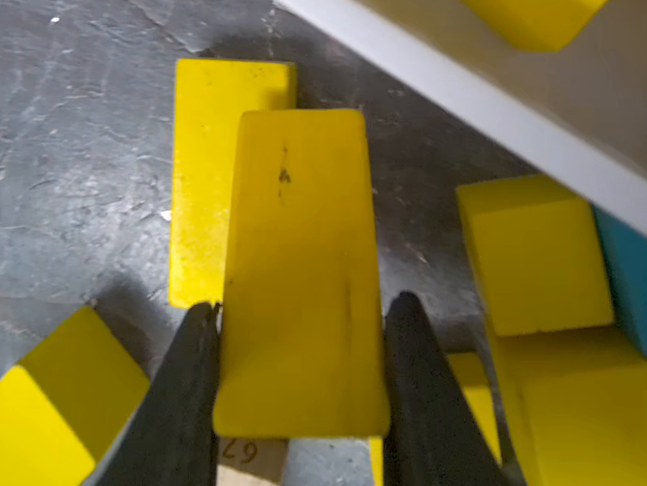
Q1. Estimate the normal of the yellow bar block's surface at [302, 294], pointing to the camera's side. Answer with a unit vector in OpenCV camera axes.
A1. (-0.04, -0.26, -0.97)

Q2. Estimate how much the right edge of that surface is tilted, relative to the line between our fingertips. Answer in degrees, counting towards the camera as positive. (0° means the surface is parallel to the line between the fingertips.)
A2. 6

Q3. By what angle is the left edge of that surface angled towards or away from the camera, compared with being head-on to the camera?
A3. away by 5 deg

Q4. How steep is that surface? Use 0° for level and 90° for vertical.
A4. 34 deg

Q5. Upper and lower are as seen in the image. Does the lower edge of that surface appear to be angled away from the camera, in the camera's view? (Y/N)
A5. N

